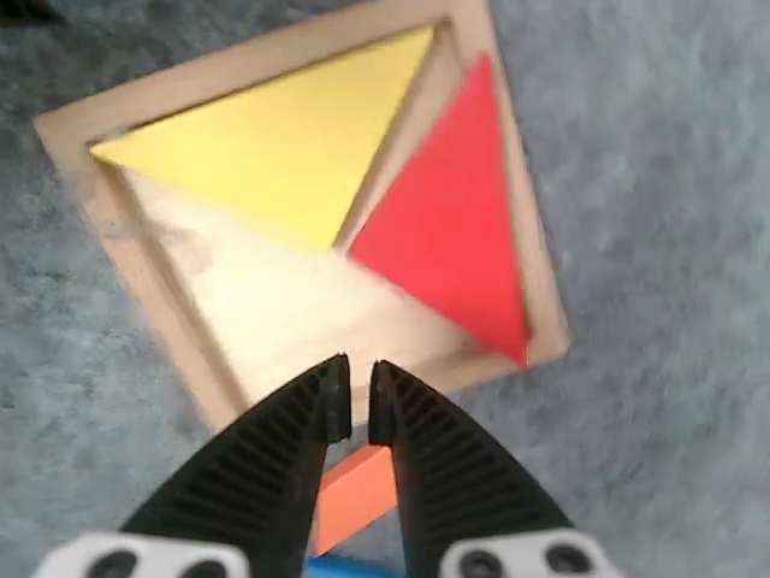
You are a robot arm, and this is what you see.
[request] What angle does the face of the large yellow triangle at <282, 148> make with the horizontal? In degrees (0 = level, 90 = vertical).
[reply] 2°
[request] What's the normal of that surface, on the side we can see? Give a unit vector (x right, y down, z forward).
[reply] x=0.11, y=0.34, z=-0.94
